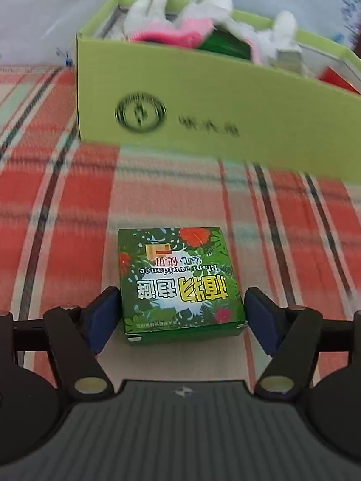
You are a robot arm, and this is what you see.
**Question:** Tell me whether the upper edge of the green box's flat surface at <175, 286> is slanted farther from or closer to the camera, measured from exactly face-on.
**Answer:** Farther from the camera.

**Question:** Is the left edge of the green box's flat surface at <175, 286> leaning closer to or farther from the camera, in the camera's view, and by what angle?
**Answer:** Closer to the camera by 6°.

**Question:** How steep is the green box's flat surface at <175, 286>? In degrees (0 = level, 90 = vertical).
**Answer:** 5°.

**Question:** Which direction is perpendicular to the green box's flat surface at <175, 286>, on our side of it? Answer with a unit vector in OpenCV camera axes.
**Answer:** (0.11, -0.57, -0.82)

